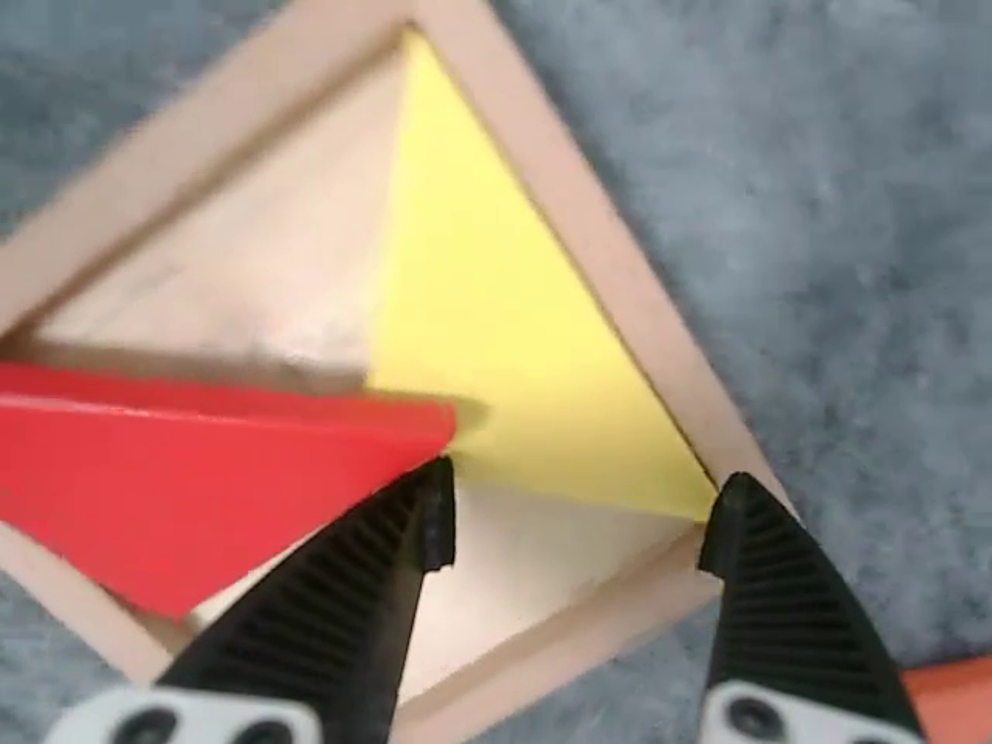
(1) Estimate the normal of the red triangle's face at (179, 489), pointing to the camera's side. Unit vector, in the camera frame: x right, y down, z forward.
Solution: (0.09, 0.57, -0.81)
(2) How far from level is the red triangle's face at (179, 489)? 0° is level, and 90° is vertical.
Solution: 17 degrees.
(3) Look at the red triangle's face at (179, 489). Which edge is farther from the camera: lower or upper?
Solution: The lower edge.
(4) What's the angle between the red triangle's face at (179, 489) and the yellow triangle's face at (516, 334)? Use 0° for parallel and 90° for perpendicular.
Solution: 15 degrees.
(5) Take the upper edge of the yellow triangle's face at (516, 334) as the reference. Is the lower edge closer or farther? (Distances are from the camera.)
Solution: Farther.
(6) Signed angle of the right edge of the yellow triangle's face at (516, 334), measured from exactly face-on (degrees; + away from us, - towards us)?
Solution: 4
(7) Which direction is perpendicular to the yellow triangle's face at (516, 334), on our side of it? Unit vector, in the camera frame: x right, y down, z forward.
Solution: (0.04, 0.34, -0.94)
